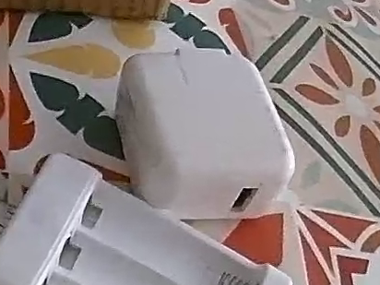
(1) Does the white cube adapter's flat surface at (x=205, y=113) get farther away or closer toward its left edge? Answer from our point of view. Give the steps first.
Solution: Normal (right, down, forward): [0.27, -0.58, -0.77]
Result: Closer
